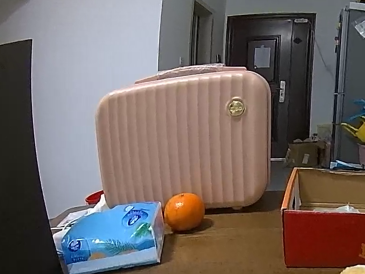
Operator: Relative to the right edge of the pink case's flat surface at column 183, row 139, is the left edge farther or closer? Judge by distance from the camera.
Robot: Farther
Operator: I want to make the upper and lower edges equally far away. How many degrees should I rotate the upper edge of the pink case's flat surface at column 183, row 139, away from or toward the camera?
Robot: Turn it away from the camera by 8 degrees
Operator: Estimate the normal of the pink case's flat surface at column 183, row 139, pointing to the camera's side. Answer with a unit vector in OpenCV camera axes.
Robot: x=-0.28, y=0.12, z=-0.95
